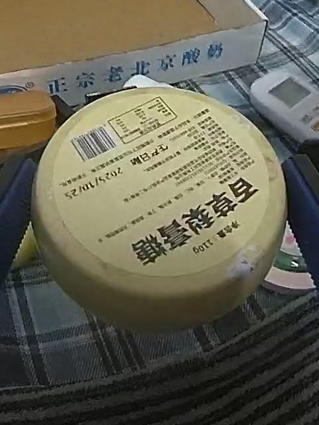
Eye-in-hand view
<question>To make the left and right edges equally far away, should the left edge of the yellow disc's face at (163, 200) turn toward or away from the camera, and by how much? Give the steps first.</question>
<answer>Normal (right, down, forward): (0.03, -0.40, -0.92)
Result: Turn it 2 degrees away from the camera.</answer>
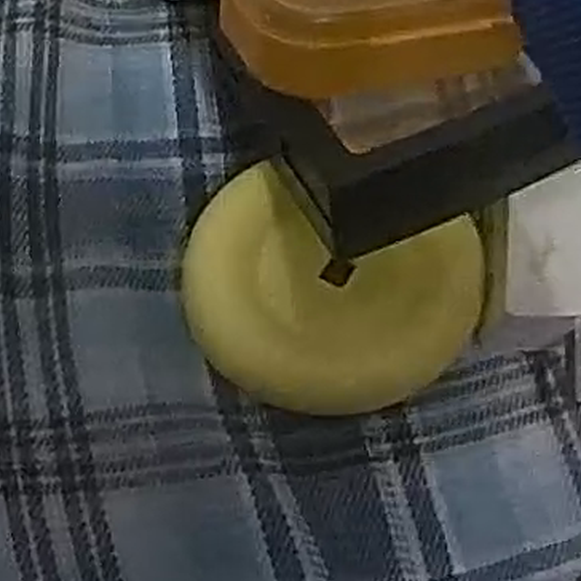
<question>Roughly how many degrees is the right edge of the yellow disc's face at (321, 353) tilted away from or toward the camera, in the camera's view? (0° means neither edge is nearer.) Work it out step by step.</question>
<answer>Normal (right, down, forward): (0.10, -0.35, -0.93)
Result: 7 degrees away from the camera.</answer>
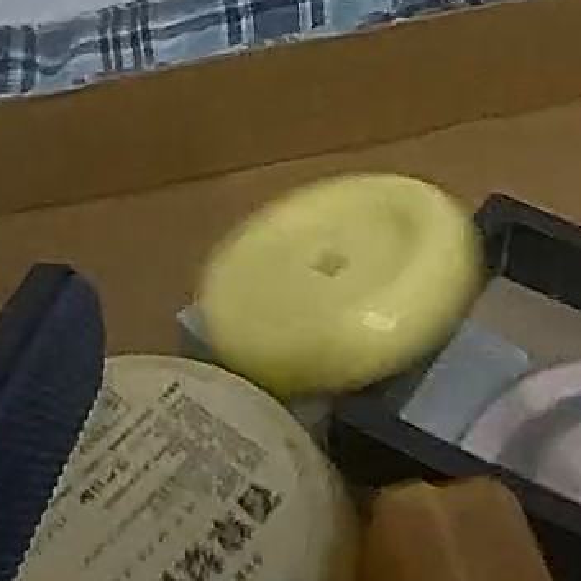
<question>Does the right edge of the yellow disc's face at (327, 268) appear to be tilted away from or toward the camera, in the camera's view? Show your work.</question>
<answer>Normal (right, down, forward): (-0.37, -0.67, -0.64)
Result: Toward the camera.</answer>
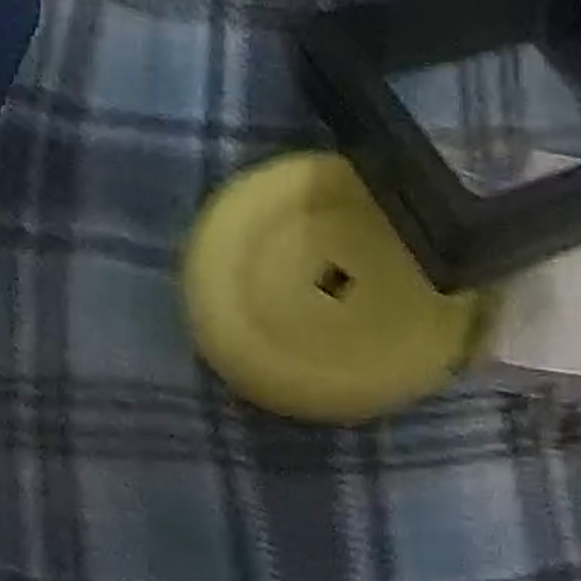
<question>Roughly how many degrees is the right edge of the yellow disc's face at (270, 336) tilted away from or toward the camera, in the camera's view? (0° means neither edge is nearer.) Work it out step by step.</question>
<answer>Normal (right, down, forward): (0.20, -0.29, -0.94)
Result: 11 degrees away from the camera.</answer>
